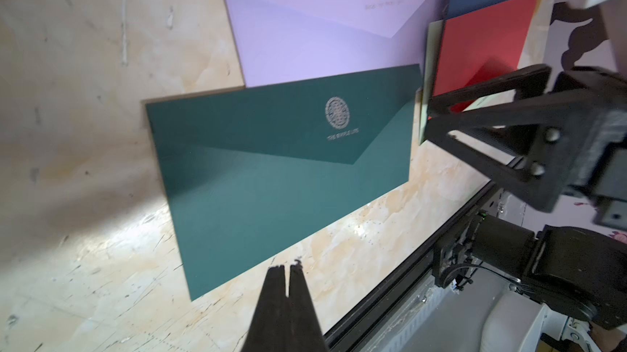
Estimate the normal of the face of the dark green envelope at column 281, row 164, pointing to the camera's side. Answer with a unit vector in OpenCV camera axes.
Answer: [0.63, 0.32, -0.70]
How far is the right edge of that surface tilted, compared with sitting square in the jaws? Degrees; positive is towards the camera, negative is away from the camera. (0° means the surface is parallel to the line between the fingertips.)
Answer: -32
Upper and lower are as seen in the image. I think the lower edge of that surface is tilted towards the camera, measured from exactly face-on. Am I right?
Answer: No.
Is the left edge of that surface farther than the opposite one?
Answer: No.
